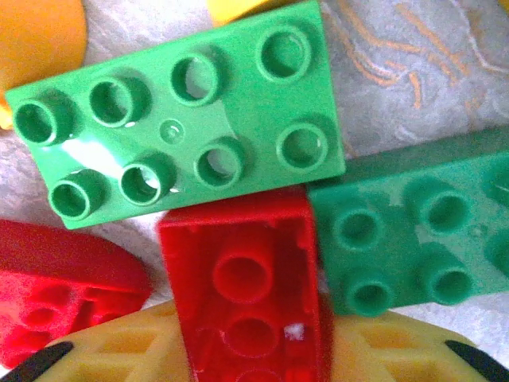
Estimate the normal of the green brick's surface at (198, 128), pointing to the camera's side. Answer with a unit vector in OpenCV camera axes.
[-0.10, 0.31, -0.95]

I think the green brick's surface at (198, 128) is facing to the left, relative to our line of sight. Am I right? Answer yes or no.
yes

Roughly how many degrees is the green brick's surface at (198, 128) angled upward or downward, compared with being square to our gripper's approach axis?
upward by 7°

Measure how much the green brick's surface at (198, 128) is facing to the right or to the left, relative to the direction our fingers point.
to the left by 6°

